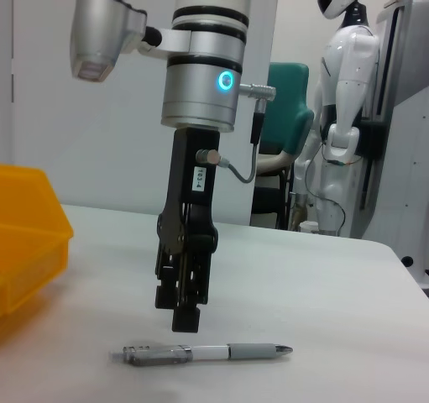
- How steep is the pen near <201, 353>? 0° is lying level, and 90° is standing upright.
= 1 degree
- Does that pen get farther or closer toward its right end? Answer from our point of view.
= Farther
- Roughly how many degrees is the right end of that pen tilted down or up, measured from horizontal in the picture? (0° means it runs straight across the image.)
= Up by 2 degrees
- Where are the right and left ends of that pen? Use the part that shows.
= <292, 350> and <112, 357>
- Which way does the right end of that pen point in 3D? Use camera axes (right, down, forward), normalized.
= (0.96, 0.01, 0.28)
